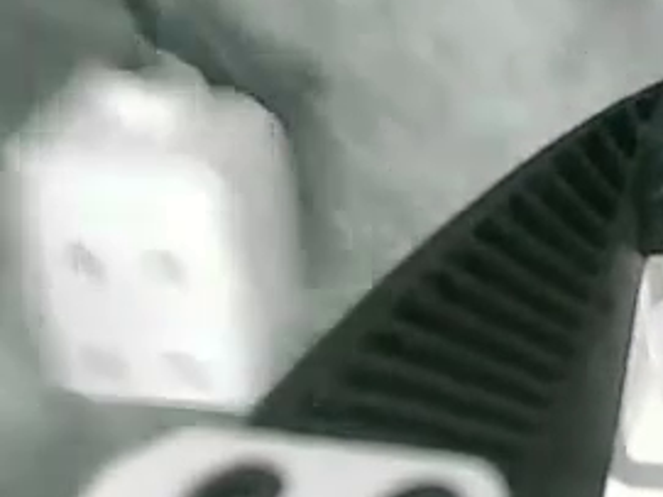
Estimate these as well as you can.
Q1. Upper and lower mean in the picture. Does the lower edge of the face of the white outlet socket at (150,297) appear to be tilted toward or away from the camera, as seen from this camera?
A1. Away

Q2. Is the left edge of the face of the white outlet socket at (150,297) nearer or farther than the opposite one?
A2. Farther

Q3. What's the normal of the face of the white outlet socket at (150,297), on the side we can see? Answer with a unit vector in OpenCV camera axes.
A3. x=-0.33, y=0.68, z=-0.66

